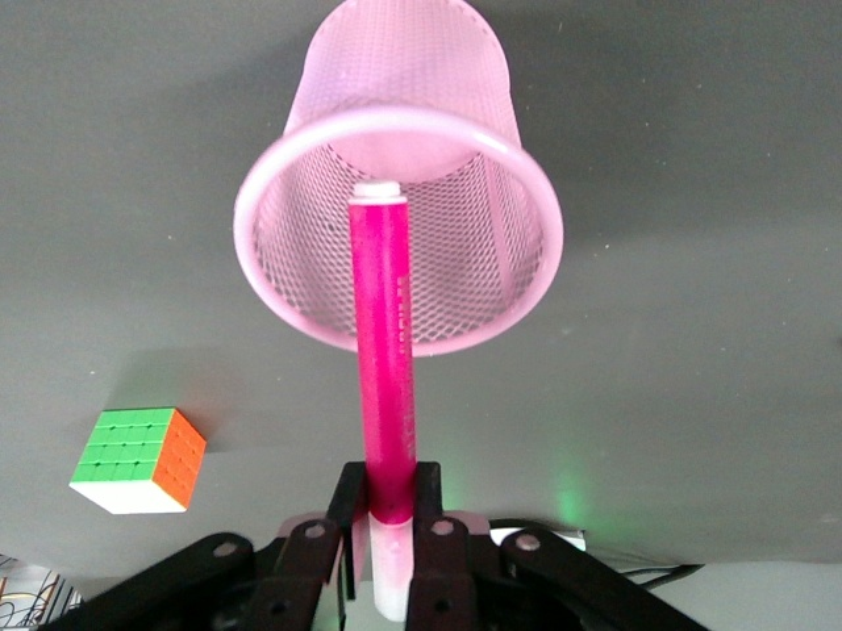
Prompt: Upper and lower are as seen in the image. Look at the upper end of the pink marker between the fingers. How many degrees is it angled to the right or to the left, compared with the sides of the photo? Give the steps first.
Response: Ends: upper (377, 180); lower (395, 620)
Result: 2 deg to the left

